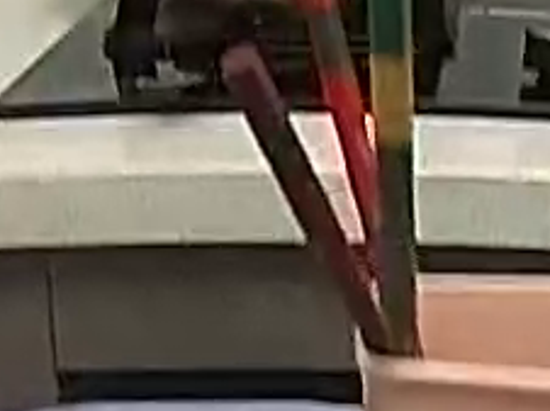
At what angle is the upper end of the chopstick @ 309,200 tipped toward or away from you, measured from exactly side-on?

toward me by 25°

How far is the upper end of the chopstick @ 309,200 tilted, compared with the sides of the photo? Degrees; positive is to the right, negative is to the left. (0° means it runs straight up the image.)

-27

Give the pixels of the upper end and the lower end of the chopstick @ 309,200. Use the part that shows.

231,47 and 388,353

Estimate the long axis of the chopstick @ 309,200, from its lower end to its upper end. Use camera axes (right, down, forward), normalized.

x=-0.43, y=-0.80, z=-0.41

